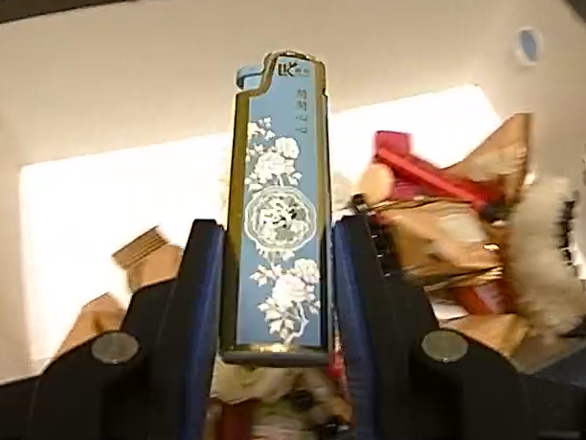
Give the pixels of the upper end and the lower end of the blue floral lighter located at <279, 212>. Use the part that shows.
<290, 50> and <268, 373>
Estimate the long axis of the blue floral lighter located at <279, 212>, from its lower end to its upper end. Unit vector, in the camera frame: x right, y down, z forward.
x=0.05, y=-0.91, z=0.41
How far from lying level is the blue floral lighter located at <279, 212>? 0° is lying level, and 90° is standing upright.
7 degrees
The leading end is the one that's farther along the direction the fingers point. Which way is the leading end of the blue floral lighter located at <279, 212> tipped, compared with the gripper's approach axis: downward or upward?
upward
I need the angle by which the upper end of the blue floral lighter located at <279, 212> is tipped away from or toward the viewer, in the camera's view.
27 degrees away from the viewer
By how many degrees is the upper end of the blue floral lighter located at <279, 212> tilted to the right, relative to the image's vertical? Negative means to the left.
4
